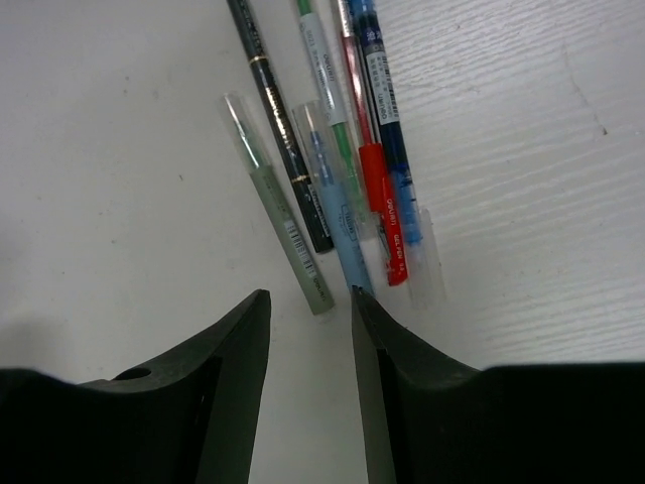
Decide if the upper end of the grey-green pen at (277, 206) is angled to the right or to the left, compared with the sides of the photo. to the left
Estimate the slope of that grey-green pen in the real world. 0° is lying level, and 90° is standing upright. 2 degrees
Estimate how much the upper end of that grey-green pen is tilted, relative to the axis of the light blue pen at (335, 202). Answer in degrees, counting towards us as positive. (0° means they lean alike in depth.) -3
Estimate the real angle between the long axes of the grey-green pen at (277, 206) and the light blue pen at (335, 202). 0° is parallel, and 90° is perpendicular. 8 degrees
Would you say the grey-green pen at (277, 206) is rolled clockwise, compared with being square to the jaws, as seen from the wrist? no
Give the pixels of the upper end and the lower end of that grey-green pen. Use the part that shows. (226, 94) and (324, 312)
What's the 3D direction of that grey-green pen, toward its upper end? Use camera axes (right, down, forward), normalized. (-0.41, -0.91, -0.01)
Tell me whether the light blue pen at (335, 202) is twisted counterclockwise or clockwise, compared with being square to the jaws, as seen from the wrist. counterclockwise
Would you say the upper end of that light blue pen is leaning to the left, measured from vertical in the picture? yes
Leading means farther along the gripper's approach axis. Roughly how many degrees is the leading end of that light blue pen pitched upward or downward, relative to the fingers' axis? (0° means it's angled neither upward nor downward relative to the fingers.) upward by 44 degrees
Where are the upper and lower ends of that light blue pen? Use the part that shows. (306, 103) and (363, 296)
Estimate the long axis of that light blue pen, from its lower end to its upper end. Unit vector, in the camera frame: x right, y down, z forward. (-0.29, -0.96, -0.05)
